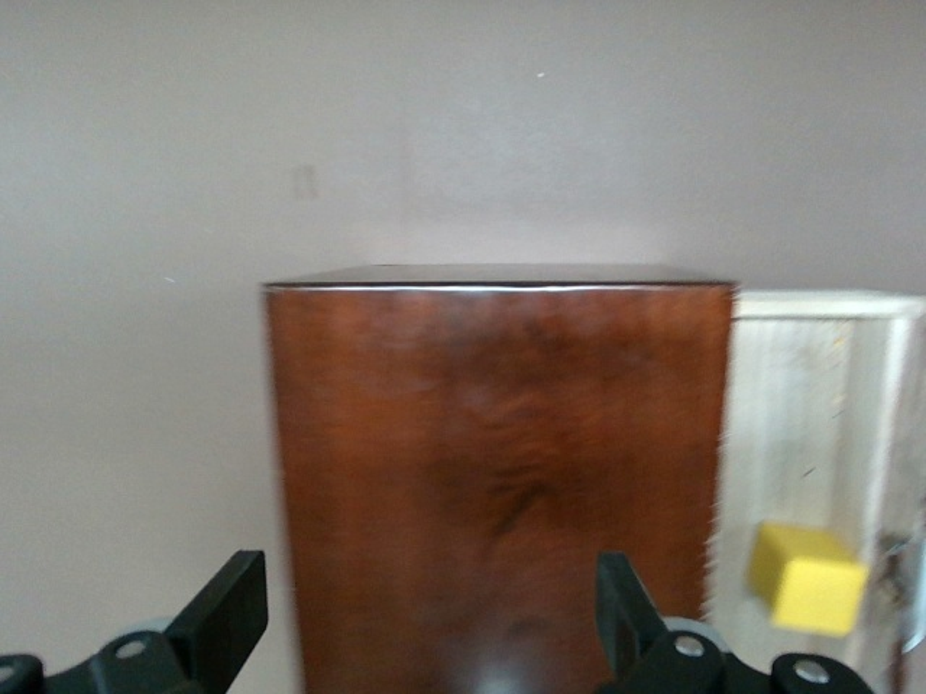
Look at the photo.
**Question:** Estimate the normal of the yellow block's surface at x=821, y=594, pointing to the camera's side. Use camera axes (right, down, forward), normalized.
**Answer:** x=-0.20, y=0.18, z=-0.96

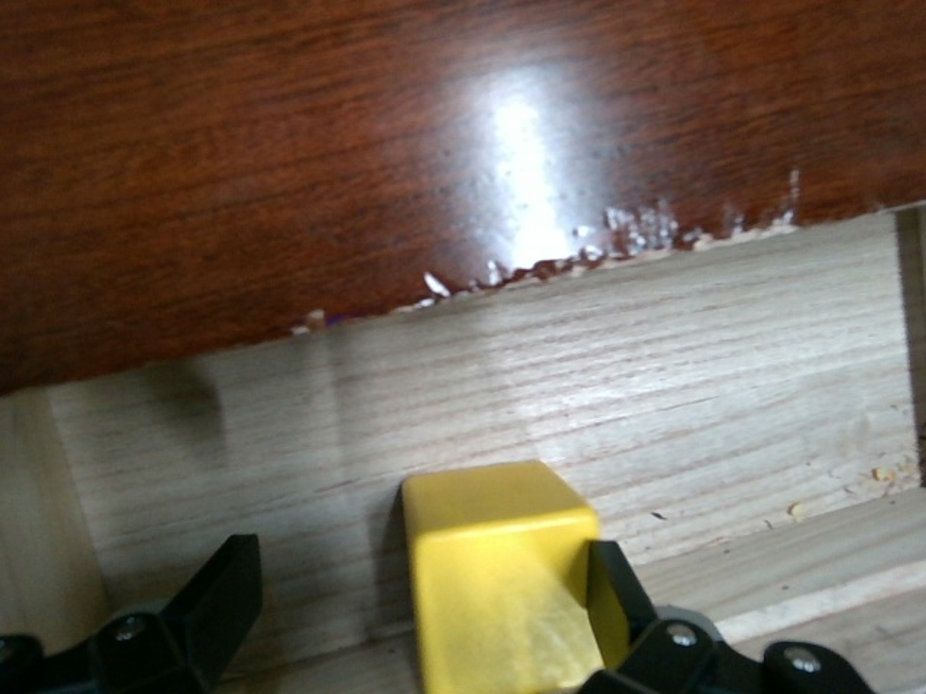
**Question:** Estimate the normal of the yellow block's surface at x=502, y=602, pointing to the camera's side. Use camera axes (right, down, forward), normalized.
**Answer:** x=0.16, y=0.03, z=-0.99

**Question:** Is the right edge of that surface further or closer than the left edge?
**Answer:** further

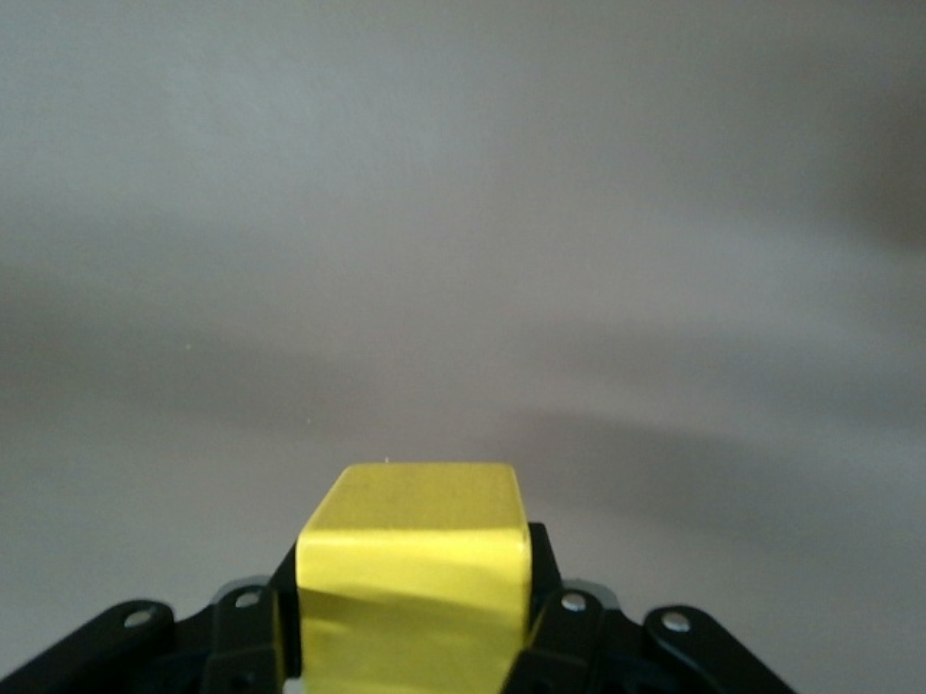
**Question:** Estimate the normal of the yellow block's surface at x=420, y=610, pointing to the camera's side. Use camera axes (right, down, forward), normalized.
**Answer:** x=0.01, y=0.07, z=-1.00

